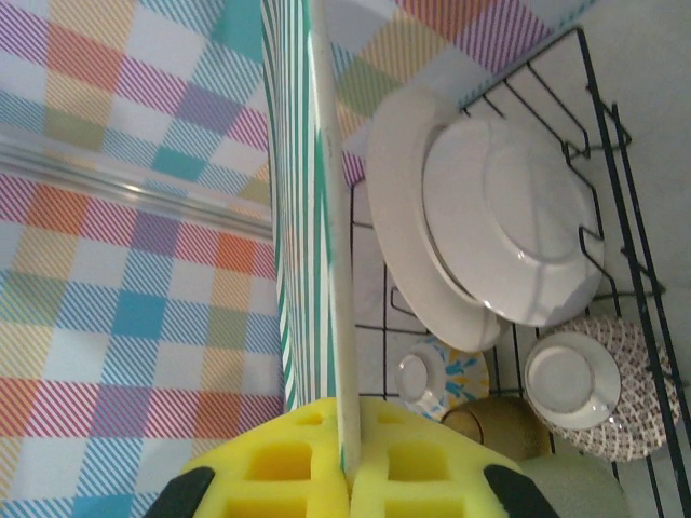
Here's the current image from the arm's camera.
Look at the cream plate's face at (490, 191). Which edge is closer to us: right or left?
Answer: Left
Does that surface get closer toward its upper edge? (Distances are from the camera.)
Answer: Nope
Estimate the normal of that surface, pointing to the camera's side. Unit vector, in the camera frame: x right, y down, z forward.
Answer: (0.25, -0.22, -0.94)
